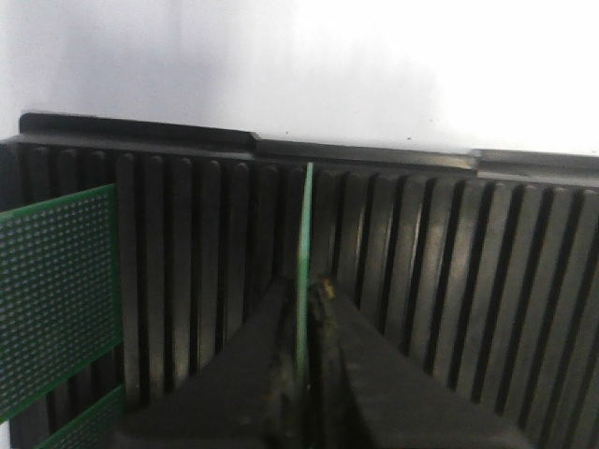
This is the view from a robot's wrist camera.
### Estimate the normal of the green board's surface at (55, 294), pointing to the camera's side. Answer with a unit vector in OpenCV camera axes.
(0.91, 0.19, -0.37)

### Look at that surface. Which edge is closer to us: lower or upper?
the upper edge

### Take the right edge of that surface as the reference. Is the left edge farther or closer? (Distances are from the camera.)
closer

